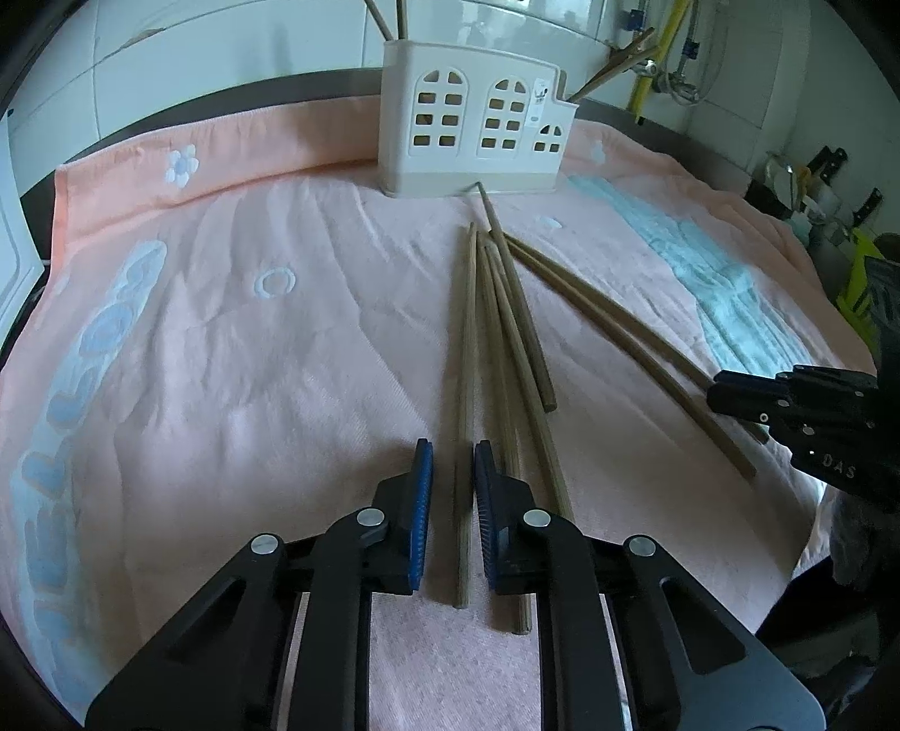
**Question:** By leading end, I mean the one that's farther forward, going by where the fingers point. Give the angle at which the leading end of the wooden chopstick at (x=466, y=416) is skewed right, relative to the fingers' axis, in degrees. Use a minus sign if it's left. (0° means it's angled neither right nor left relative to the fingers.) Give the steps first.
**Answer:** Ends: upper (x=471, y=223); lower (x=458, y=608)
Axis, lower to upper (right, down, forward): [0.06, -0.77, 0.64]
Fingers: [0.00, -0.27, 0.96]
Result: 4

